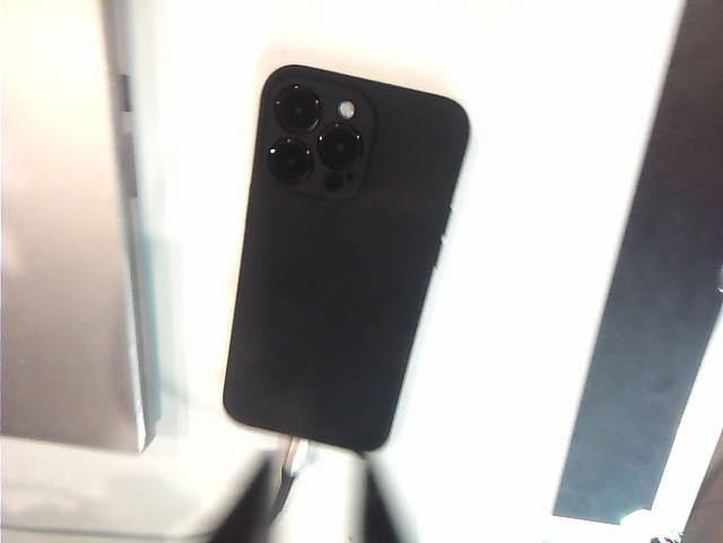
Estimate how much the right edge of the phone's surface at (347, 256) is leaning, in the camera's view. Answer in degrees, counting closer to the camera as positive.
8
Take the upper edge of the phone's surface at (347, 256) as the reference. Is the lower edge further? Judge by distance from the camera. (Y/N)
Y
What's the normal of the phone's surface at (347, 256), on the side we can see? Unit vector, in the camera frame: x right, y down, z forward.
[-0.10, 0.35, -0.93]
